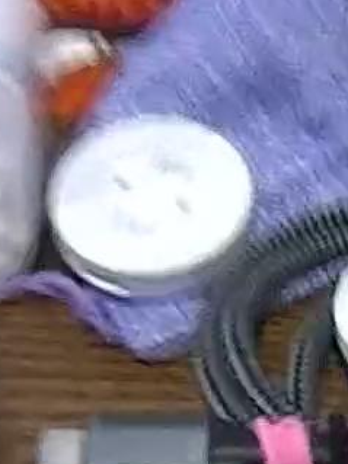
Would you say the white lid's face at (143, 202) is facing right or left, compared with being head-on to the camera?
left
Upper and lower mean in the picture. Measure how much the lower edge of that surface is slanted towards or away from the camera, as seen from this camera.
towards by 41°
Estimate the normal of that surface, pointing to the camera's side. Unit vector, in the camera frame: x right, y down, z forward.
[-0.09, -0.63, -0.77]
